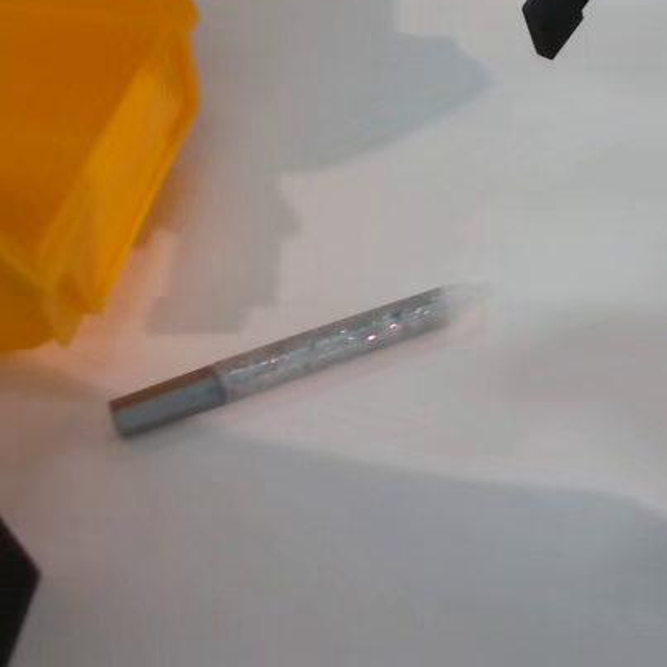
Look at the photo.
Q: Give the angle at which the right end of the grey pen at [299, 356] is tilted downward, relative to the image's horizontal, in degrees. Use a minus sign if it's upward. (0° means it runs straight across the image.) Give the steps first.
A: Ends: right [468, 295]; left [113, 423]
Result: -20
